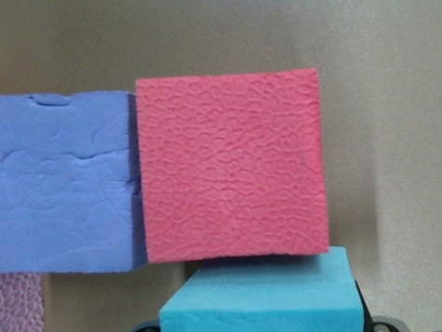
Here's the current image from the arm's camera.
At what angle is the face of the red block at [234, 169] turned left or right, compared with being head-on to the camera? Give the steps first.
Normal (right, down, forward): [-0.24, 0.01, -0.97]
Result: 12 degrees left.
